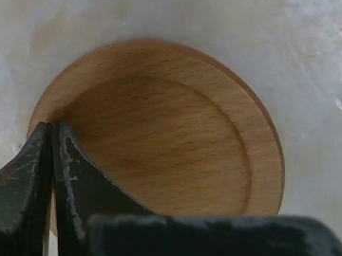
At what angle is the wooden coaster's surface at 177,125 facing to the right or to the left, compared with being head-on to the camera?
To the left by 4°

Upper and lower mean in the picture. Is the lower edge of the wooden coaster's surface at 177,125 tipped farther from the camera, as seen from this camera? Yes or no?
Yes

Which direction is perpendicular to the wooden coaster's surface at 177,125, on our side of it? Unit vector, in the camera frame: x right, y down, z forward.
[-0.08, 0.32, -0.95]

